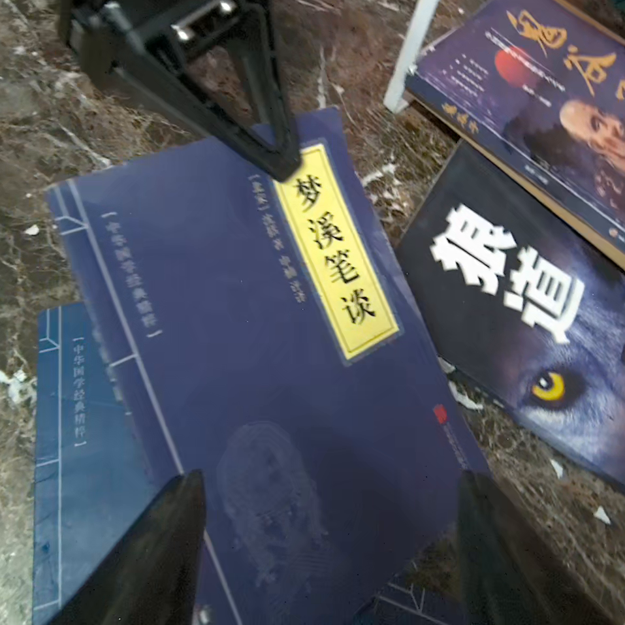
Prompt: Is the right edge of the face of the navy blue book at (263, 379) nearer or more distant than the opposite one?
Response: more distant

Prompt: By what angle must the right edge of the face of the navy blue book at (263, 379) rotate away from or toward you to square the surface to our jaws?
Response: turn it toward me by 25 deg

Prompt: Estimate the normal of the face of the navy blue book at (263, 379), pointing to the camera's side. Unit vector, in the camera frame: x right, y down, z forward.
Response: [0.41, -0.17, -0.90]

